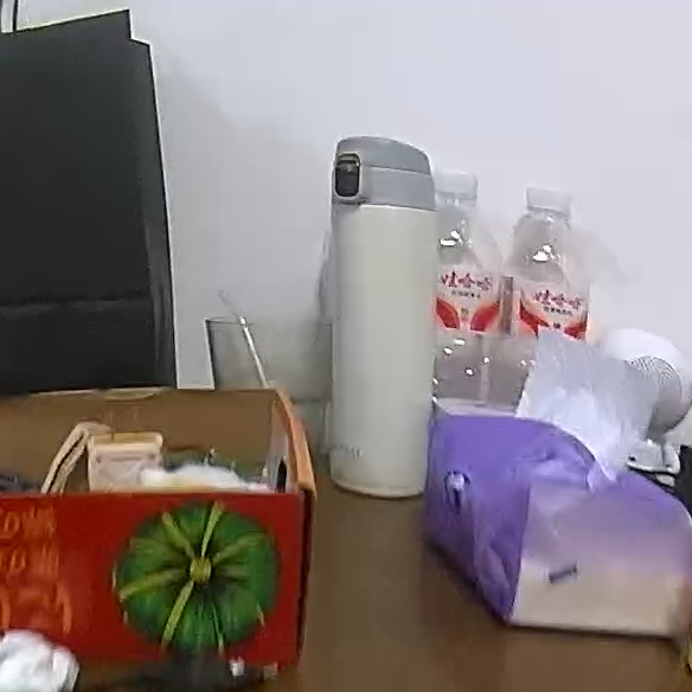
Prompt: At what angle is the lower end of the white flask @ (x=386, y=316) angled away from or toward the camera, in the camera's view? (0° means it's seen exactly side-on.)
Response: away by 6°

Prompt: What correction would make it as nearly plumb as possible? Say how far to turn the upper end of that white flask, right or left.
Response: 0°

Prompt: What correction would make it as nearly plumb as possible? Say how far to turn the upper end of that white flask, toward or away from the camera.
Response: turn it away from the camera by 2°

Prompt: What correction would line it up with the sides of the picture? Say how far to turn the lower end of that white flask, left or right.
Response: turn it right by 1°

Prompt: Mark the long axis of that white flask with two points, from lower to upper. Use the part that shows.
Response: (x=378, y=496) and (x=385, y=138)

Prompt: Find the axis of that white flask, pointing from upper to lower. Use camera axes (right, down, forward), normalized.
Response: [-0.05, 0.99, 0.13]

